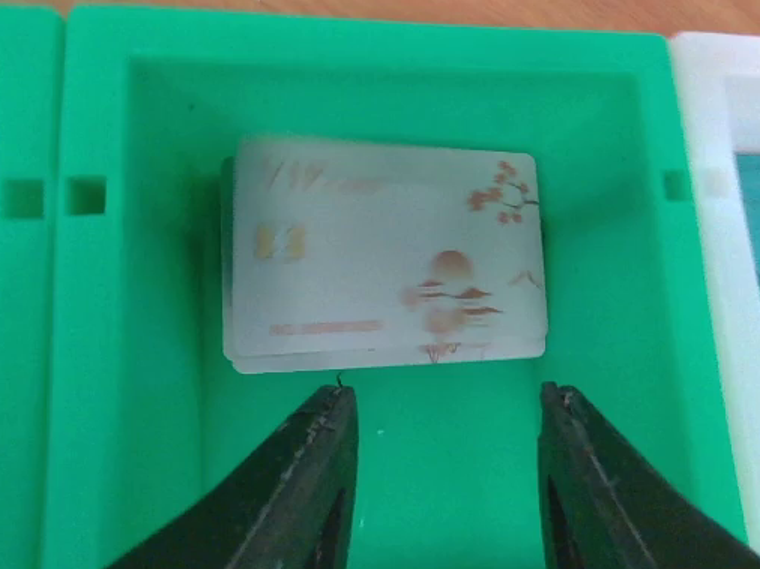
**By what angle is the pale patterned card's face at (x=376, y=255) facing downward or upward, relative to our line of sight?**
4° up.

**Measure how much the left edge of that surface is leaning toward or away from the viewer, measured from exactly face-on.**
5° toward.

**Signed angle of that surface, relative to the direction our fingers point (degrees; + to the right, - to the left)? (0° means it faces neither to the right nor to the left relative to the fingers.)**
15

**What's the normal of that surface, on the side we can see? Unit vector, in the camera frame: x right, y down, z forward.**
x=0.09, y=-0.02, z=-1.00

